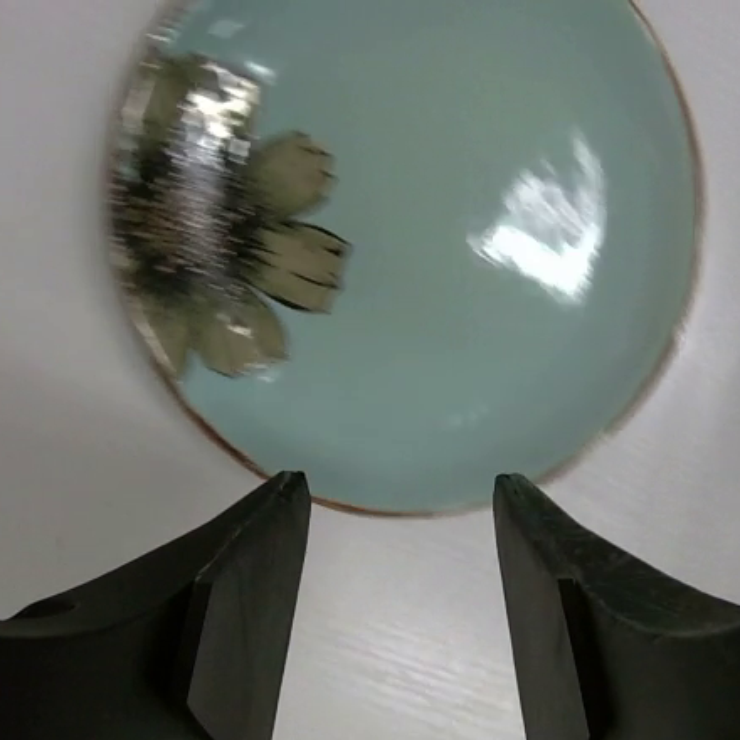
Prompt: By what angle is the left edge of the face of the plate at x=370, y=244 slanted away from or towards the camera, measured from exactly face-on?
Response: 4 deg towards

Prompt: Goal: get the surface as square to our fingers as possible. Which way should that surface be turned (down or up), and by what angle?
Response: turn it 45 deg down

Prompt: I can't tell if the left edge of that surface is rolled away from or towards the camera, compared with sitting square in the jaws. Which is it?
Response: towards

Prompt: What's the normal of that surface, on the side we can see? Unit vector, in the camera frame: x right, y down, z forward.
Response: (0.07, 0.04, -1.00)

